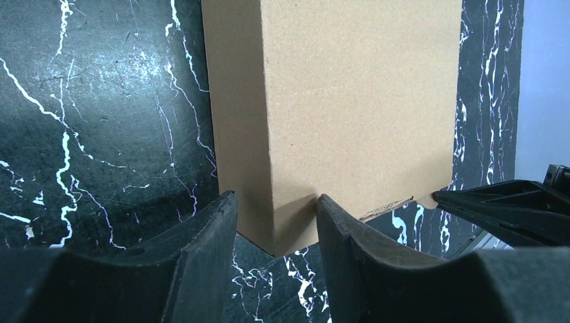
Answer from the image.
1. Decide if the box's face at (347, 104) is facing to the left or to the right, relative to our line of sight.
To the right
